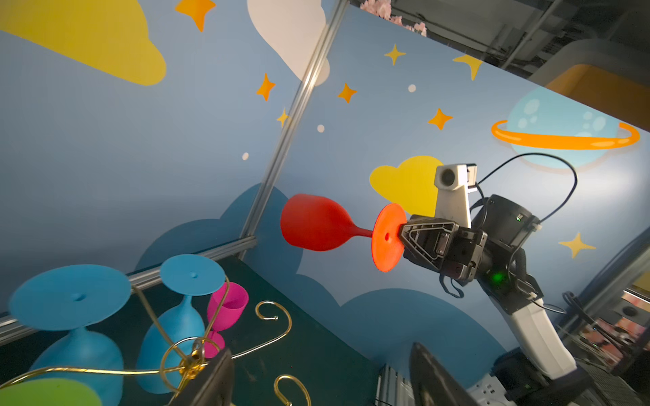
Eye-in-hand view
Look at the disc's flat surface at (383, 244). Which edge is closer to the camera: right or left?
the left edge
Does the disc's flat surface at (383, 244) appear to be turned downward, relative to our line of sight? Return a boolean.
true
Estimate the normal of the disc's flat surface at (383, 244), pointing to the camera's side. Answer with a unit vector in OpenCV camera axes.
(0.65, 0.14, -0.75)
